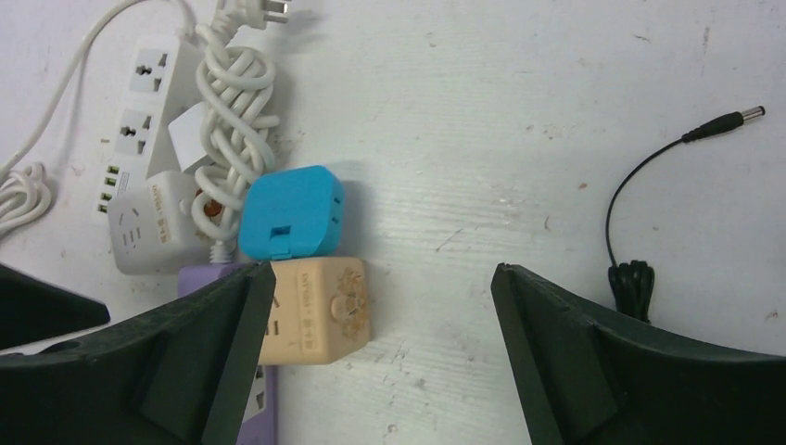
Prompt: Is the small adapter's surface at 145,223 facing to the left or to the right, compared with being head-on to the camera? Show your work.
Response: Normal (right, down, forward): (-0.32, -0.10, -0.94)
Result: to the left

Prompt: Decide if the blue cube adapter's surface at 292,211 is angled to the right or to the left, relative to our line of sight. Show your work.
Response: Normal (right, down, forward): (-0.36, -0.35, -0.87)
Result: to the left

